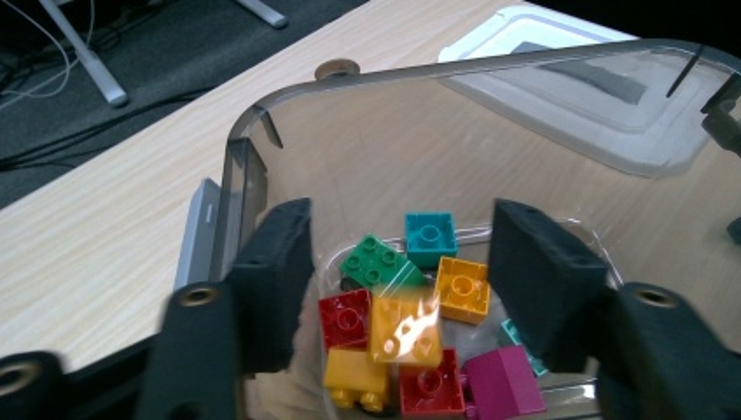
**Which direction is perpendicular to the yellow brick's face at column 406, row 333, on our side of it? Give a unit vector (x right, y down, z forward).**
x=-0.07, y=-0.48, z=-0.87

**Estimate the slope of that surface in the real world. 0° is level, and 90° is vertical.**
7 degrees.

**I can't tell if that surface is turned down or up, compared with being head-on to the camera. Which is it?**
Up.

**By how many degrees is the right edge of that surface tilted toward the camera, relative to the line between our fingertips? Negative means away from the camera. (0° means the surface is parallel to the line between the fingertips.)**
4

